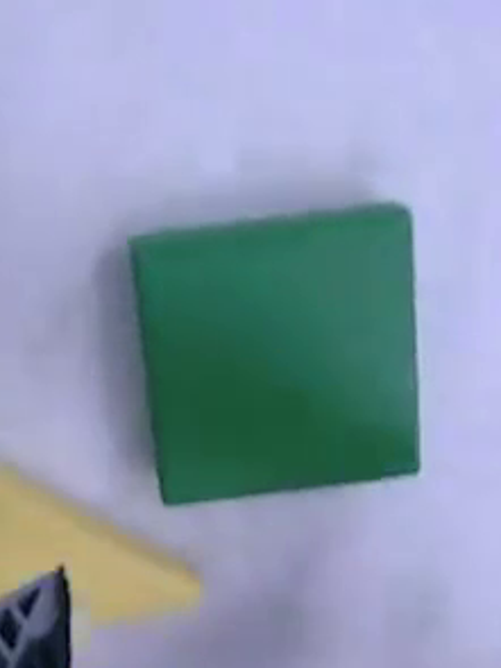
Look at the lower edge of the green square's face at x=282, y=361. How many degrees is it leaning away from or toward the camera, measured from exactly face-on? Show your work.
Normal (right, down, forward): (0.14, 0.26, -0.96)
Result: away by 17°

